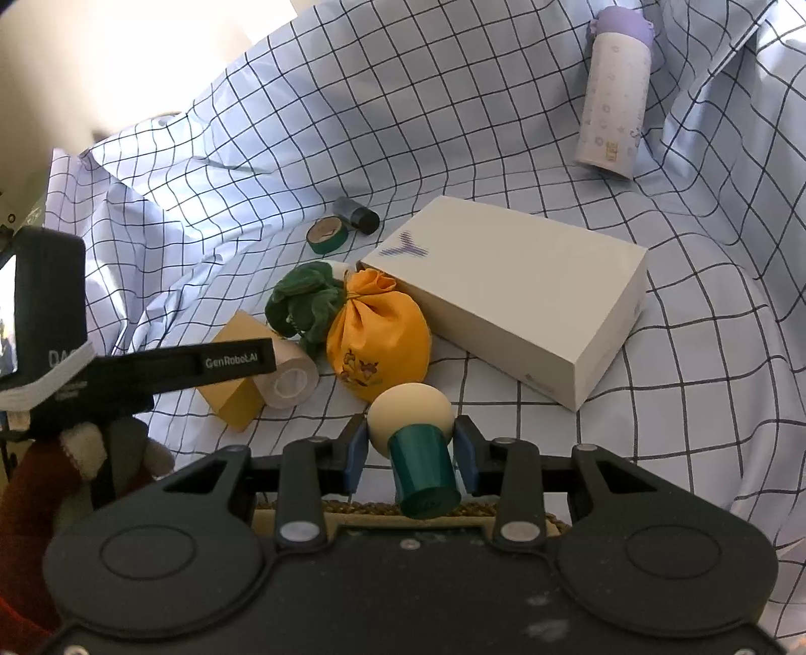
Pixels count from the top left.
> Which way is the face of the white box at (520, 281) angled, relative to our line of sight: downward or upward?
up
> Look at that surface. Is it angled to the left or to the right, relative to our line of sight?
left
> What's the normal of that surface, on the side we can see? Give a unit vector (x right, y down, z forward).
x=-0.39, y=-0.62, z=-0.68
